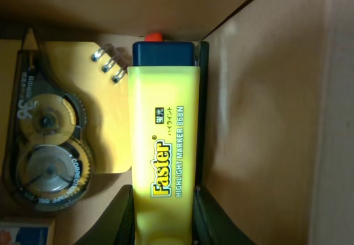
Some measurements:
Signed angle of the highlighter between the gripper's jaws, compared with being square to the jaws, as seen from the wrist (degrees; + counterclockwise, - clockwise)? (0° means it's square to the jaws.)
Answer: 2
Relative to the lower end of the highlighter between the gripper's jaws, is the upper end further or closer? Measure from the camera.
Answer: Closer
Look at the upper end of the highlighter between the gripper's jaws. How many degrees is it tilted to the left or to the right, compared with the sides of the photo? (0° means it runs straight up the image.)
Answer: 1° left
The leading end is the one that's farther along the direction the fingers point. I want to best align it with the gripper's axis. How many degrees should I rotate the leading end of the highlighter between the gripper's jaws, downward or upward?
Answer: Turn it 75° down
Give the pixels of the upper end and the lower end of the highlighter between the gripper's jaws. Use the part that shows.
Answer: [161, 42] and [165, 244]
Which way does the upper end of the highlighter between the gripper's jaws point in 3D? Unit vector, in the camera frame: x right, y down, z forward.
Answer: x=-0.01, y=-0.98, z=-0.18
